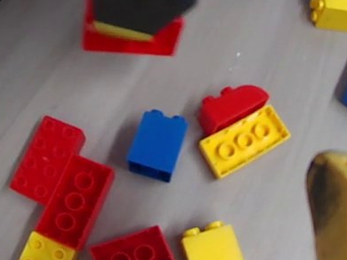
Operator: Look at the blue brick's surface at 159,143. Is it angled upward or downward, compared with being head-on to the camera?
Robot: Up.
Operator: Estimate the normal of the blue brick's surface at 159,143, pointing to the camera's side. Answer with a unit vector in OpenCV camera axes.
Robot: [0.04, -0.34, -0.94]
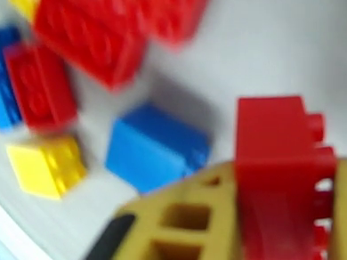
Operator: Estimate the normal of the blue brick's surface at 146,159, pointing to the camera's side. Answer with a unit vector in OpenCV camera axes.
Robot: [-0.42, 0.34, -0.84]
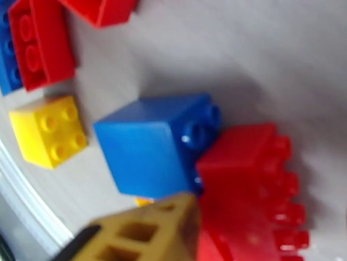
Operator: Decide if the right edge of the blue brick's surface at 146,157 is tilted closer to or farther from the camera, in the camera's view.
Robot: Closer.
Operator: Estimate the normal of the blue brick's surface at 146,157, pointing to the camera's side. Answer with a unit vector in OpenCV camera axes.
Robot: [-0.52, 0.39, -0.76]
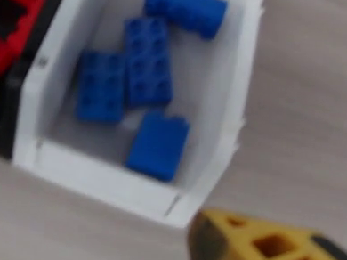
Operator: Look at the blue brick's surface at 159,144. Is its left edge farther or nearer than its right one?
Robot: Nearer.
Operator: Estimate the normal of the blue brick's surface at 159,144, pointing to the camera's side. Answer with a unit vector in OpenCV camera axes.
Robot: [0.21, -0.21, -0.95]
